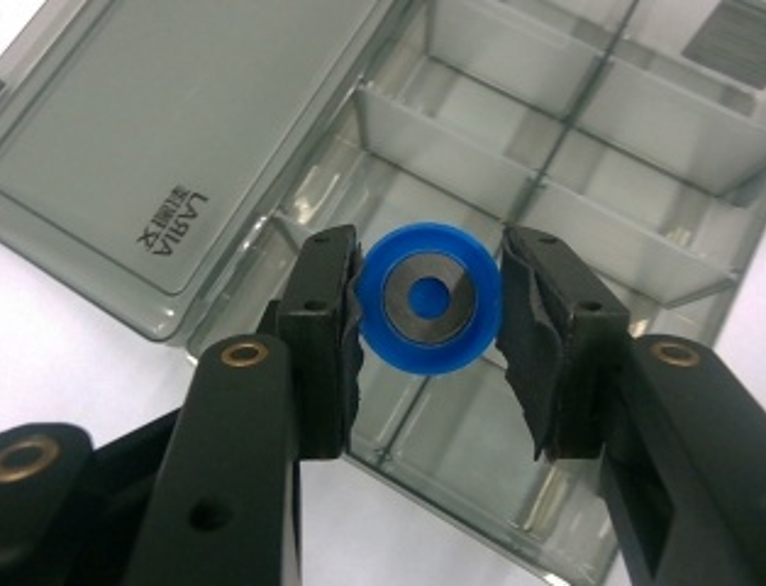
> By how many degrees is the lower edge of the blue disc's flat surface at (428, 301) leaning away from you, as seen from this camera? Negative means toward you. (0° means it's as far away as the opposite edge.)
2
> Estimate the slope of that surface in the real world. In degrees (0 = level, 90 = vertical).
13°.
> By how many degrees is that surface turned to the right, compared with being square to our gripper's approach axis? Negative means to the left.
-3
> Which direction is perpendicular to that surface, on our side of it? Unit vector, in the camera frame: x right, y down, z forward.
[-0.07, 0.02, -1.00]
